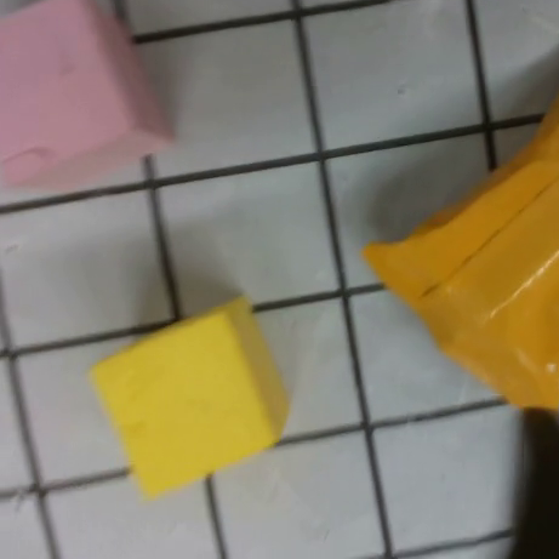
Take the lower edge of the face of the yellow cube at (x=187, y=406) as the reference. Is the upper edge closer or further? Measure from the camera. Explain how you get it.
Normal (right, down, forward): [-0.12, 0.07, -0.99]
Result: closer

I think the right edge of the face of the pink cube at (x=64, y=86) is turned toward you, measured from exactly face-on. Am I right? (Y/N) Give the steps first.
Normal (right, down, forward): [-0.13, 0.06, -0.99]
Result: Y

